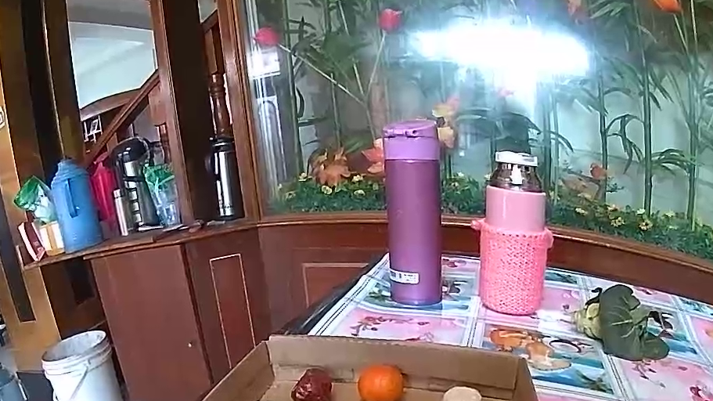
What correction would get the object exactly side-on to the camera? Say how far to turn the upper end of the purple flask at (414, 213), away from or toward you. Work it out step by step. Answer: Ends: upper (406, 119); lower (418, 308)
Axis, lower to upper (right, down, forward): x=-0.08, y=-0.99, z=-0.08
Result: turn it 7° away from me
